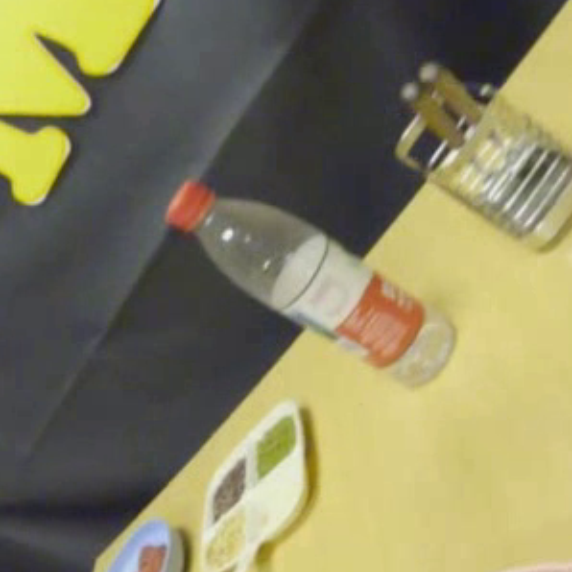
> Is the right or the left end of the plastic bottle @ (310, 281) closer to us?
Left
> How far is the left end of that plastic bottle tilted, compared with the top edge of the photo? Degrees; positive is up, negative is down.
32
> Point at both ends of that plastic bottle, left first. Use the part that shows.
(175, 198) and (441, 368)
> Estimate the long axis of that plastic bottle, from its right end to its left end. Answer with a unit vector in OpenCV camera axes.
[-0.79, -0.56, -0.22]
